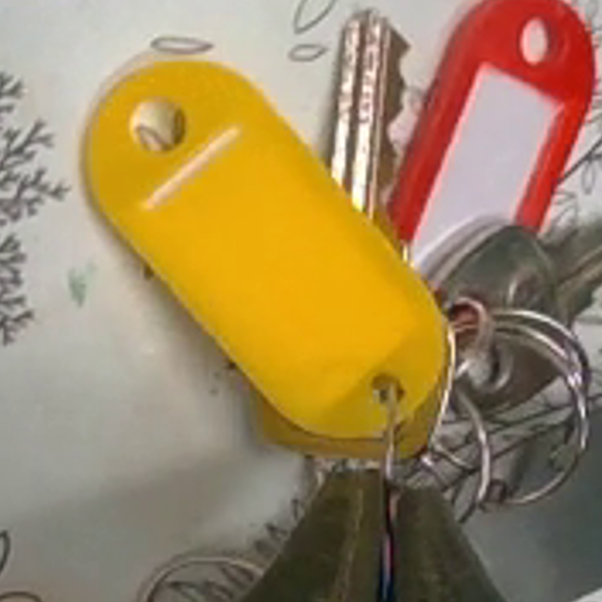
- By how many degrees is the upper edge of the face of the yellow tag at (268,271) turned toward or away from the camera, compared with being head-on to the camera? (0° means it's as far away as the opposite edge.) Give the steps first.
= Normal (right, down, forward): x=0.12, y=0.09, z=-0.99
Result: 4° toward.
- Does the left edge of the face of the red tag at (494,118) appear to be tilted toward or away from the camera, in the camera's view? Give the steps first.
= Normal (right, down, forward): x=0.43, y=0.18, z=-0.89
Result: Toward.
